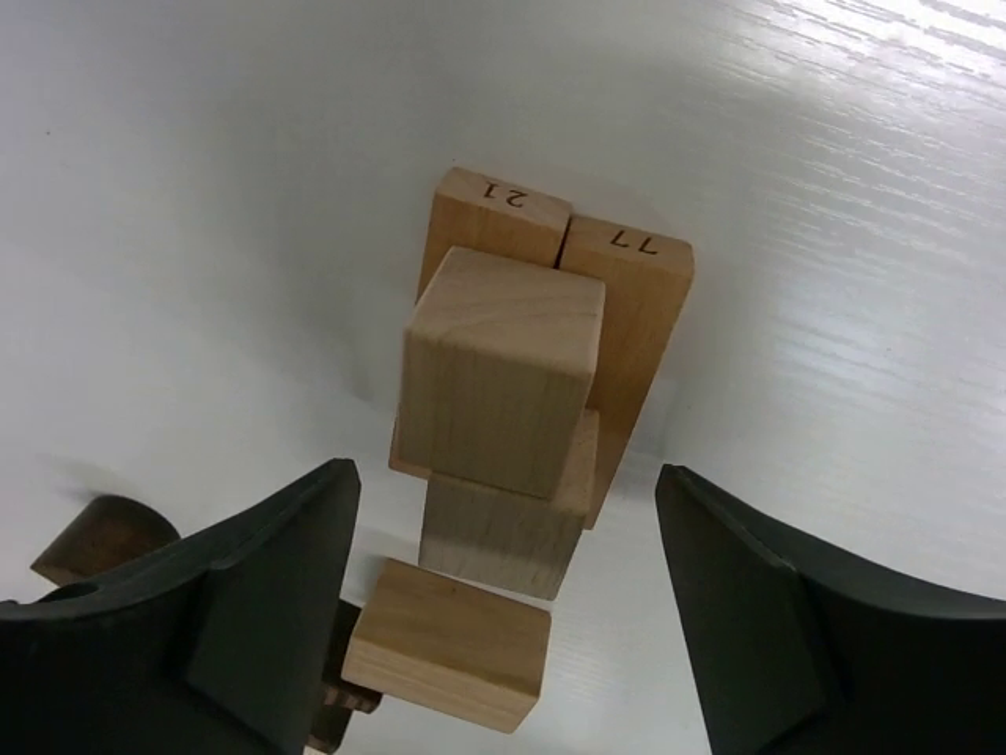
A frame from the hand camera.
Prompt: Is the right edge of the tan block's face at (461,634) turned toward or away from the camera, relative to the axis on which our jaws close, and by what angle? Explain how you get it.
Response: Normal (right, down, forward): x=0.30, y=-0.71, z=-0.64
Line between the fingertips: x=1.00, y=-0.01, z=-0.01
Result: 18 deg away from the camera

